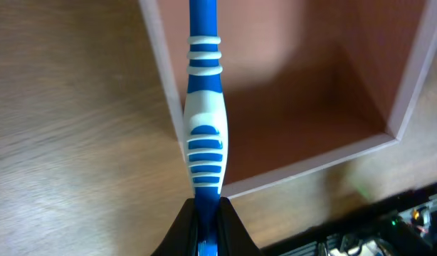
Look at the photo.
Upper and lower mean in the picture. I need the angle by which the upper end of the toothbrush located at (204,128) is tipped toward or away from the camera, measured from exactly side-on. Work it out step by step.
Ends: upper (202,0); lower (207,255)
Axis, lower to upper (right, down, forward): [-0.01, -0.98, -0.17]
Result: toward the camera by 13°
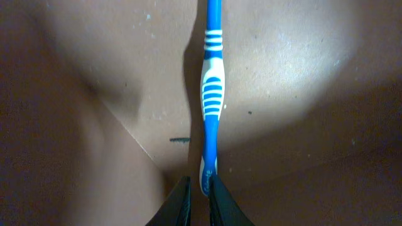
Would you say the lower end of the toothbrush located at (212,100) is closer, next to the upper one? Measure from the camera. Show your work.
Ends: lower (210,195); upper (214,0)
Axis, upper to lower (right, down, forward): [0.00, 0.92, 0.40]
Result: nope
